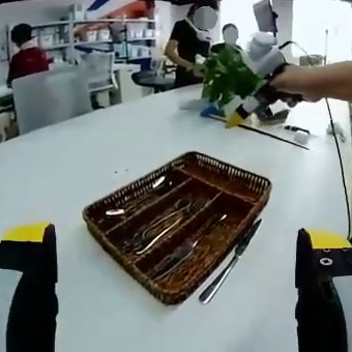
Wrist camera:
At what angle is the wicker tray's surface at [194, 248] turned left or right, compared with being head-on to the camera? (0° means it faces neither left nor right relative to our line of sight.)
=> 4 deg right
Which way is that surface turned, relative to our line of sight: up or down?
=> up
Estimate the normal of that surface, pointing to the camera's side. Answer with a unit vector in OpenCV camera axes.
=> x=0.00, y=-0.80, z=-0.59
